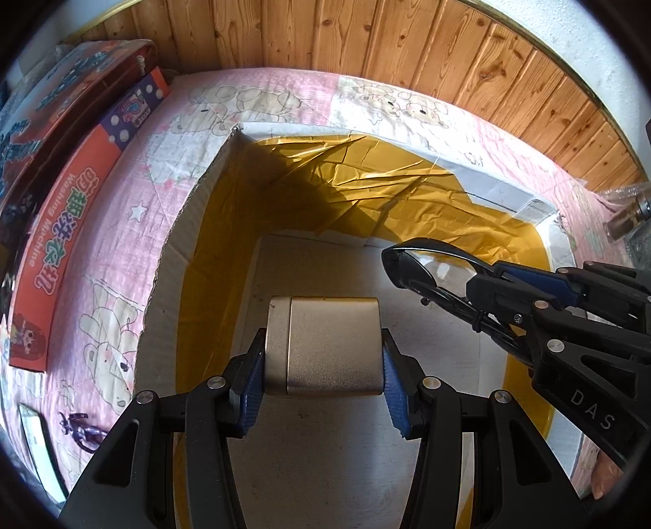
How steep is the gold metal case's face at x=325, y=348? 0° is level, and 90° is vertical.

8 degrees

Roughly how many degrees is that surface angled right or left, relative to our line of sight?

4 degrees right

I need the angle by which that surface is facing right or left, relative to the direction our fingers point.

3 degrees right

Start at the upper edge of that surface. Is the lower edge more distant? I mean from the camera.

no

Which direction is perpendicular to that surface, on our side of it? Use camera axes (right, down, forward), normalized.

(0.06, -0.49, -0.87)

